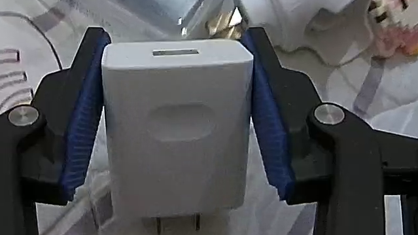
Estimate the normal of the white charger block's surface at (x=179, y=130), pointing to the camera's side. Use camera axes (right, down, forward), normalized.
x=0.15, y=0.52, z=-0.84
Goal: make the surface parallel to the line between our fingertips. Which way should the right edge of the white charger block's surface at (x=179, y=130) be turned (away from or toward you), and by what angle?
turn it toward me by 3°
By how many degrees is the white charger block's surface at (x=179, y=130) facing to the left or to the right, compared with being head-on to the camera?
right by 5°
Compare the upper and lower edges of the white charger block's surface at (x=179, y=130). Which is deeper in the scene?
lower
